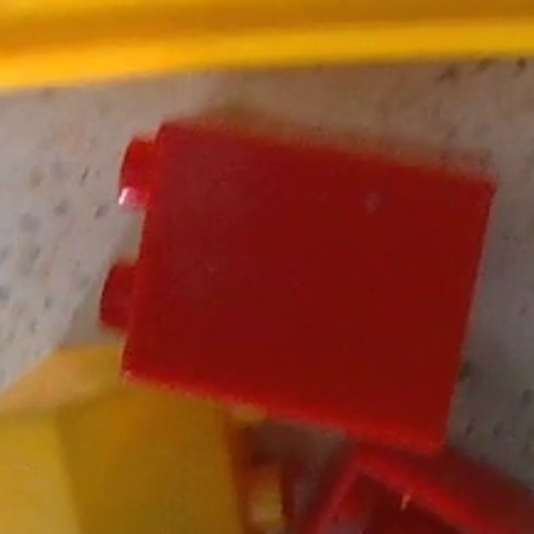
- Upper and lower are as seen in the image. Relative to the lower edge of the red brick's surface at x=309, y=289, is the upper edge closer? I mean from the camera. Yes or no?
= yes
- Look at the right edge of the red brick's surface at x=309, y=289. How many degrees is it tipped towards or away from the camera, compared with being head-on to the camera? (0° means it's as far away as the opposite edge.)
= 6 deg towards the camera
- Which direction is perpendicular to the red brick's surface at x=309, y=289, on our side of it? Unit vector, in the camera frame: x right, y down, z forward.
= [-0.15, 0.19, -0.97]
